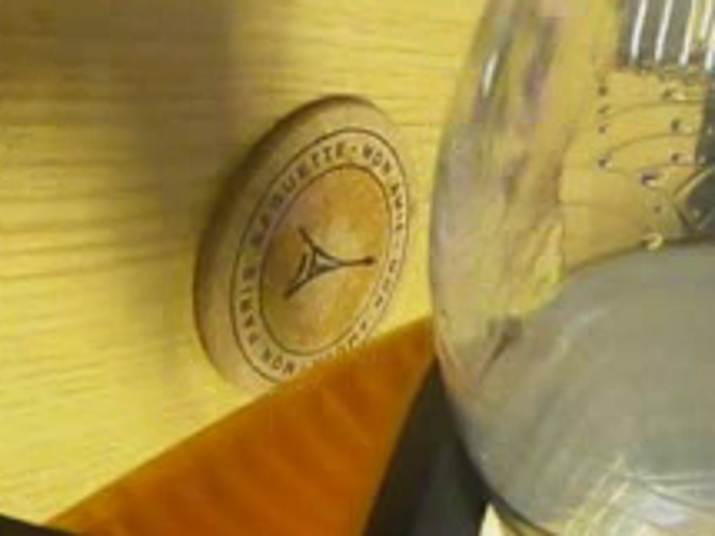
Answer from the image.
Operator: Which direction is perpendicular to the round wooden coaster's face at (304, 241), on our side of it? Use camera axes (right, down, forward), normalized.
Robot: [0.79, 0.18, -0.58]
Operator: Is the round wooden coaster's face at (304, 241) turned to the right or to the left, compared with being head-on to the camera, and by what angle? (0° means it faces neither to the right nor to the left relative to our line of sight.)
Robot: 51° to the right
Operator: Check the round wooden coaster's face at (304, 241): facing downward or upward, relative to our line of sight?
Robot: downward
